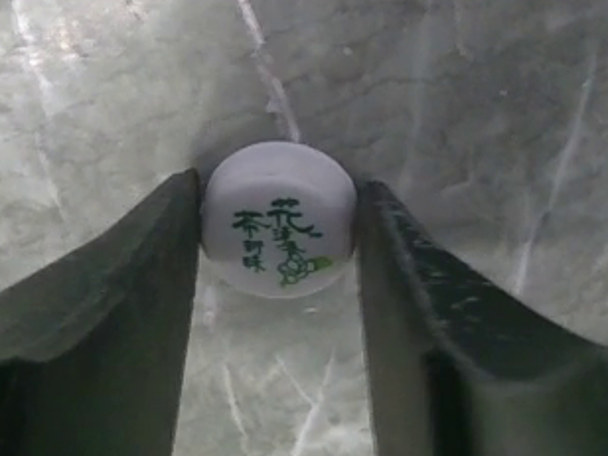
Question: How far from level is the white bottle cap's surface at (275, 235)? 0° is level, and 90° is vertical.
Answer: 9 deg.

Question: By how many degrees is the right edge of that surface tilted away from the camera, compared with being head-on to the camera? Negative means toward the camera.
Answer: -6

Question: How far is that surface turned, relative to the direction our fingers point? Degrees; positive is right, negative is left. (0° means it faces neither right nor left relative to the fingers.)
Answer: -2

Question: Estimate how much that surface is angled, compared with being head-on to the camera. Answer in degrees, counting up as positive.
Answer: -29

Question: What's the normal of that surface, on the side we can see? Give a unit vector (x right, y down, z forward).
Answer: (-0.06, 0.48, -0.88)

